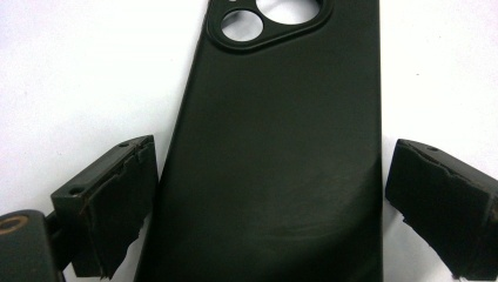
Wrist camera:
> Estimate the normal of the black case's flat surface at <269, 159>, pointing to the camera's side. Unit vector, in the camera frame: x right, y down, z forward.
[-0.01, -0.28, -0.96]
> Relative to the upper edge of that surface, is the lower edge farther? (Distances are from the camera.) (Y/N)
N
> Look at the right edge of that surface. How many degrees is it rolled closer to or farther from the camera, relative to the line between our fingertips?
Closer by 1°
